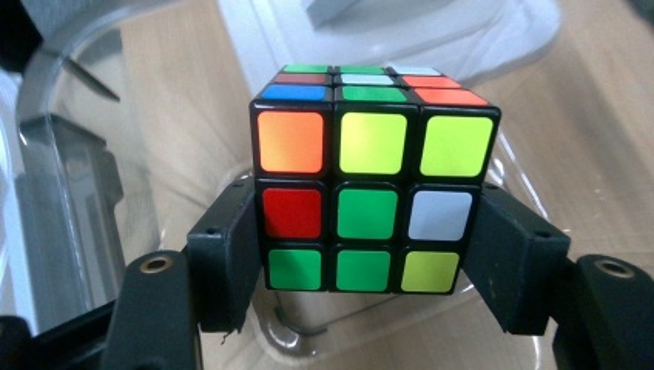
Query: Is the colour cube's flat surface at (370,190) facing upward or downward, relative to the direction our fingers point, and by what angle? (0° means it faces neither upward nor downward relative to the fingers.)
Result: 4 deg downward
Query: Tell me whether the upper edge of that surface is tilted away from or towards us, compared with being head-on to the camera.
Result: towards us
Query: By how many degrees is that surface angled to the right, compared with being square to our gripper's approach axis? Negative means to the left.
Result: -1
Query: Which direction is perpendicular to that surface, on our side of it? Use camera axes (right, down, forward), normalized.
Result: x=-0.01, y=0.36, z=-0.93
